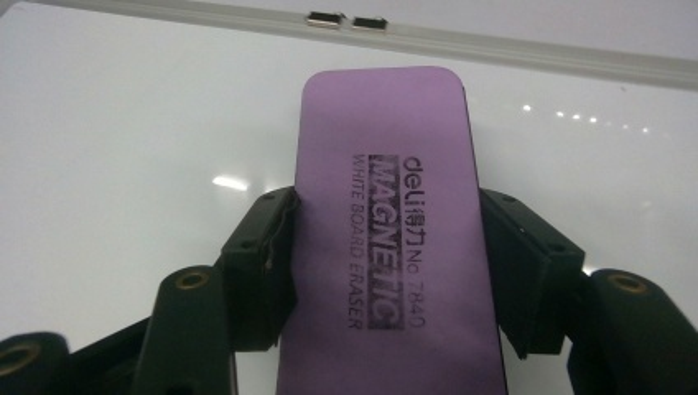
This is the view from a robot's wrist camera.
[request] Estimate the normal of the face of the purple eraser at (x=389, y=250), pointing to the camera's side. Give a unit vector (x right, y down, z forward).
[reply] x=-0.08, y=-0.34, z=-0.94
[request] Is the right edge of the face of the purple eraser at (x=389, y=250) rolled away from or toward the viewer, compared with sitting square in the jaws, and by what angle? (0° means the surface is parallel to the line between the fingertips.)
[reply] Toward by 5 degrees
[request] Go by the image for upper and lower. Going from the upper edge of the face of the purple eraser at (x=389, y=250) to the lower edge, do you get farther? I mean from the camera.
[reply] No
